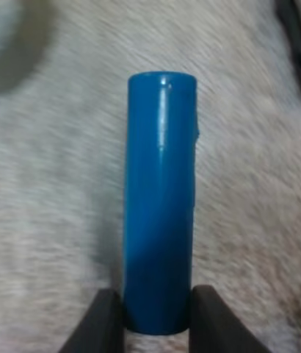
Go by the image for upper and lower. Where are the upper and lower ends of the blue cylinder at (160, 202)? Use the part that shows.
(165, 72) and (155, 335)
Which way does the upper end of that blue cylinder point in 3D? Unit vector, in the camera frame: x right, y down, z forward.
[0.04, -1.00, -0.02]
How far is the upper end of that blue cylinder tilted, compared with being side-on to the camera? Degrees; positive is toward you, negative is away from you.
5
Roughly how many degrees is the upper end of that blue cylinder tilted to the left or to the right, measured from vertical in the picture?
right by 2°
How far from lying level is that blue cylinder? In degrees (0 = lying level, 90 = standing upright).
1°
